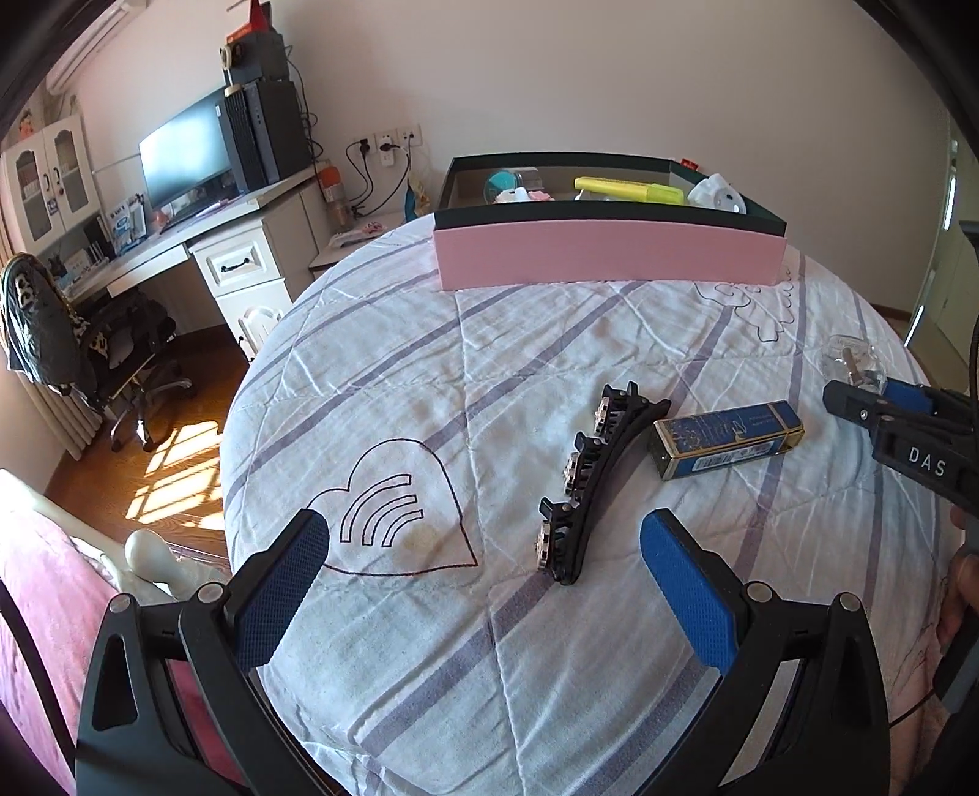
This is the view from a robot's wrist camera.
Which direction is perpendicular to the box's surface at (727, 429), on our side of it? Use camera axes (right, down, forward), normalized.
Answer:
x=-0.07, y=-0.73, z=-0.68
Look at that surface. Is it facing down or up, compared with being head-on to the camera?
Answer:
Up
